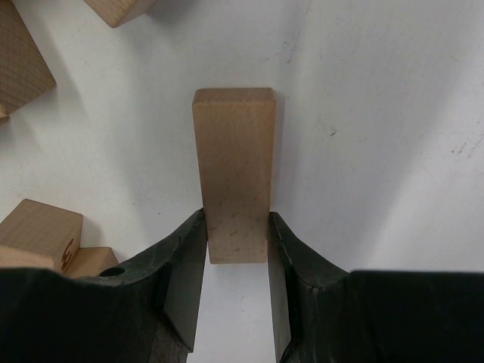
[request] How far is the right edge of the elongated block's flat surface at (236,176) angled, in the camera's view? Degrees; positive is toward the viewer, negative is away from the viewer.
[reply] 2
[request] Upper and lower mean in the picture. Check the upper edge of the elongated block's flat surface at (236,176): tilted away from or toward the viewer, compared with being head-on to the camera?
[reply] toward
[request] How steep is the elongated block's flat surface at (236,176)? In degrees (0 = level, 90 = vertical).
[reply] 2 degrees
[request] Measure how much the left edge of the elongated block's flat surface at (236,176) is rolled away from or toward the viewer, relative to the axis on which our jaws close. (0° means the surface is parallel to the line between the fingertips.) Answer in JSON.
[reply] {"direction": "toward", "degrees": 1}
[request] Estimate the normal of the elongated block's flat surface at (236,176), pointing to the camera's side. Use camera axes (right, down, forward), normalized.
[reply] [-0.01, 0.59, -0.81]
